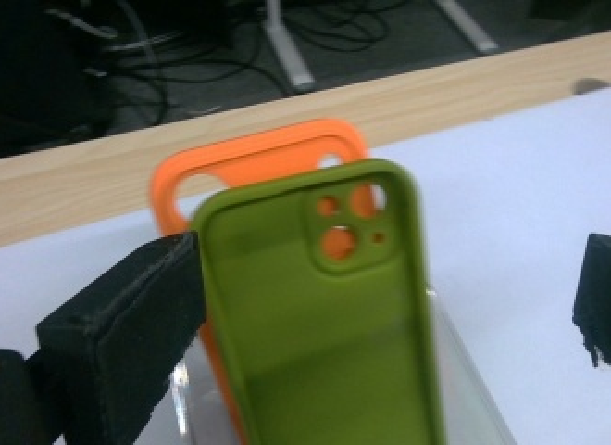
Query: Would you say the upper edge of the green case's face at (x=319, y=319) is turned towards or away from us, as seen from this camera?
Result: towards us
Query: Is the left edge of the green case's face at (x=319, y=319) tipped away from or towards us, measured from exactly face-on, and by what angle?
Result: towards us by 12°
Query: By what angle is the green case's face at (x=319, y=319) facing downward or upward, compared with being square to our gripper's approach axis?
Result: upward by 6°
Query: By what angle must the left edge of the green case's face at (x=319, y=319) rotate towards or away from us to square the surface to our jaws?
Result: turn it away from us by 16°
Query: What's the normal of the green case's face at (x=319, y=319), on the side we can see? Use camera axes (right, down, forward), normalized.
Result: [0.15, 0.19, -0.97]
